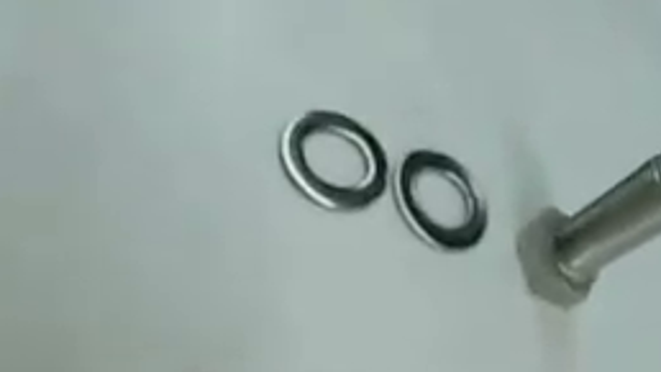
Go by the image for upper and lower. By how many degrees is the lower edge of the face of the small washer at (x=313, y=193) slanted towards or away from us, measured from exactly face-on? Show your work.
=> Normal (right, down, forward): [0.33, -0.51, -0.80]
Result: 31 degrees towards us
